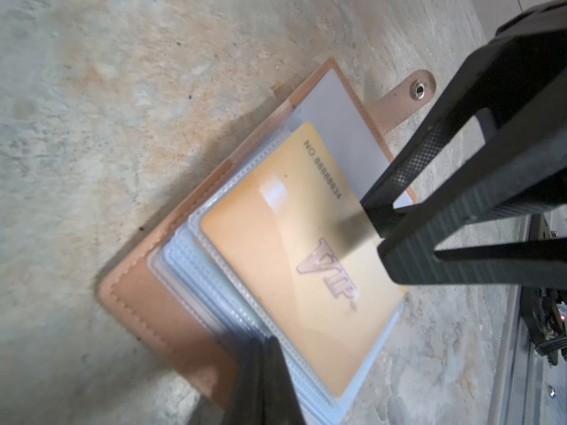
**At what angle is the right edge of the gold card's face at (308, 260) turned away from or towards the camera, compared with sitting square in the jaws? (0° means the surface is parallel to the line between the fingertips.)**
Away by 25 deg

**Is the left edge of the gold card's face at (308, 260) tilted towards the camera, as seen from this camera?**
Yes

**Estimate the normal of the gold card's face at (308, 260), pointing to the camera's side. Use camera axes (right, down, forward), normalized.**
x=0.51, y=0.01, z=-0.86

